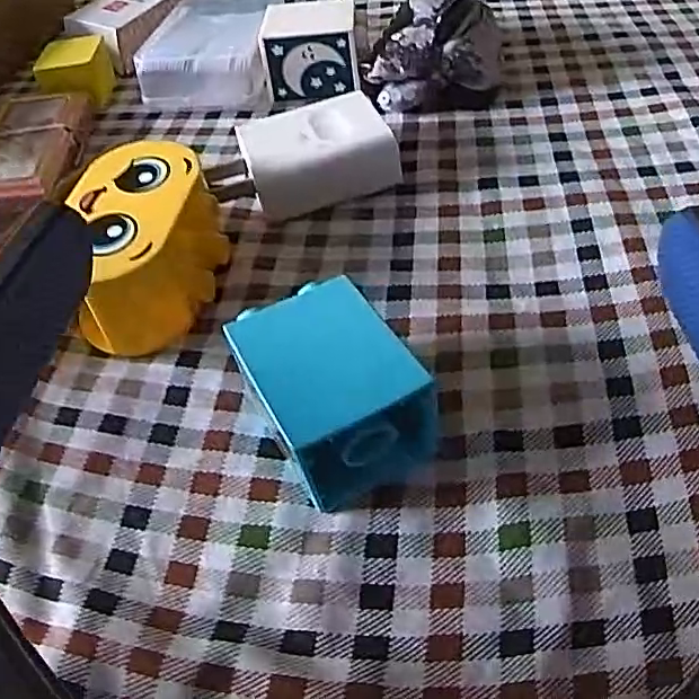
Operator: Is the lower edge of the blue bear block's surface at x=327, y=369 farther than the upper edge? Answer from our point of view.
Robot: Nope.
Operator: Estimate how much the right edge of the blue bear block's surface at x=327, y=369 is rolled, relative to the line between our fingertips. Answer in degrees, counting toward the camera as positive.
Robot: 5
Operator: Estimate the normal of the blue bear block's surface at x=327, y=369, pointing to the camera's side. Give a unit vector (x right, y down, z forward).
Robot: (-0.10, -0.61, -0.78)
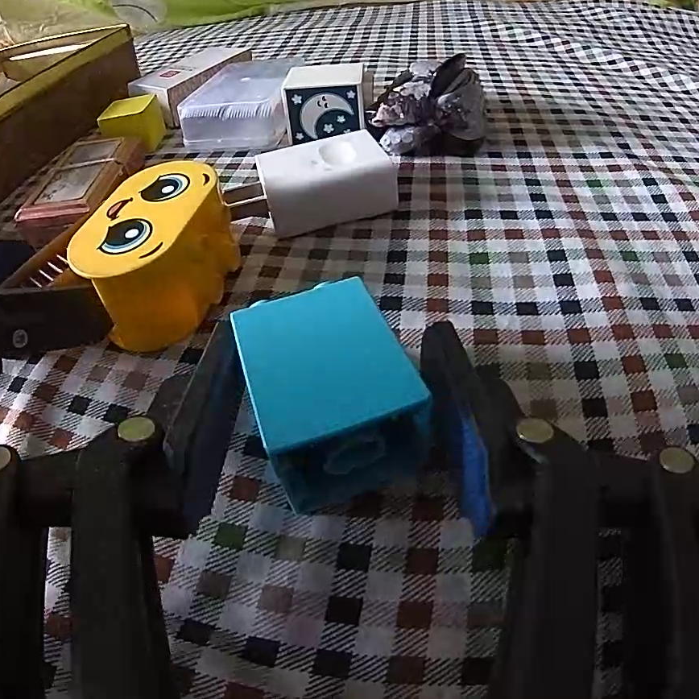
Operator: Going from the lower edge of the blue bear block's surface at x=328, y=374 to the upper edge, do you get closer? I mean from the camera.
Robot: Nope.
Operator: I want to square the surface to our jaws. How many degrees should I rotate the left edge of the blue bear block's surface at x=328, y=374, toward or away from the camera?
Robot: Turn it 4° toward the camera.
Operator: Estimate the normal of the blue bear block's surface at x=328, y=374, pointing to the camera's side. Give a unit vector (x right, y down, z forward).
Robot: (-0.04, -0.65, -0.76)
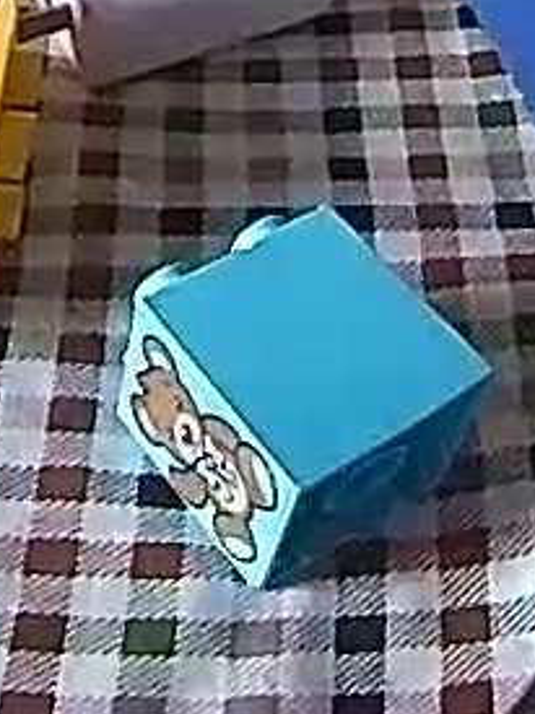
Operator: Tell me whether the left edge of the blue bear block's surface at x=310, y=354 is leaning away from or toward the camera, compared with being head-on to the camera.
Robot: Toward the camera.
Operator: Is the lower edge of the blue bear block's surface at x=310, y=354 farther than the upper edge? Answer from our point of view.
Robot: Nope.
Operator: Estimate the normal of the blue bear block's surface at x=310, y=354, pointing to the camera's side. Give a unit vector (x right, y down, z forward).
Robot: (0.13, -0.55, -0.83)
